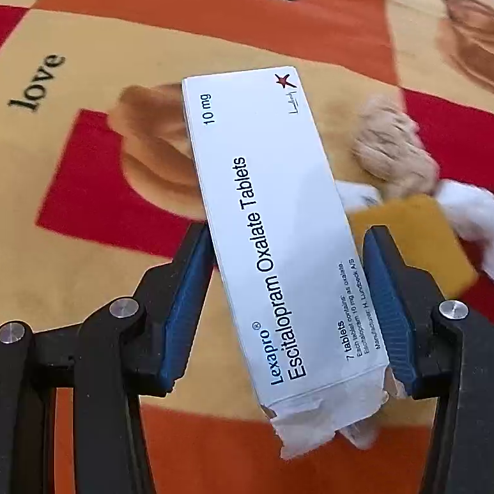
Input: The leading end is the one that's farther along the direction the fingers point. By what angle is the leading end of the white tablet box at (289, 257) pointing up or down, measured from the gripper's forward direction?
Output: 49 degrees up.
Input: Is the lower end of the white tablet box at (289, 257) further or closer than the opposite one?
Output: Closer.
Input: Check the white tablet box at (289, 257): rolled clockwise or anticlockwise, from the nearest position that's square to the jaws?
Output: Anticlockwise.
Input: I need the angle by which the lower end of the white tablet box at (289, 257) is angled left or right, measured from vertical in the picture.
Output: 15 degrees right.
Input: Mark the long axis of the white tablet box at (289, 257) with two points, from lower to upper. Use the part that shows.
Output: (343, 445) and (239, 64)
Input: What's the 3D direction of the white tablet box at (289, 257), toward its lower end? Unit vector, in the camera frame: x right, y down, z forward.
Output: [0.22, 0.95, -0.20]
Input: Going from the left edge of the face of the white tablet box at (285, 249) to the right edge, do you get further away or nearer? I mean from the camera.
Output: Further away.
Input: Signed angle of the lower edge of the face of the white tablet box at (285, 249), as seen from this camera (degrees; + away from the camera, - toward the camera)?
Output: -14
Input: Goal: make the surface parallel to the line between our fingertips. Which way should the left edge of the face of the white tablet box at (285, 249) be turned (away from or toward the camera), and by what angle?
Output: Turn it 12 degrees away from the camera.
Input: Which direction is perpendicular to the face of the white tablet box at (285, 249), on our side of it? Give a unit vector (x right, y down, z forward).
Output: [0.13, -0.23, -0.96]
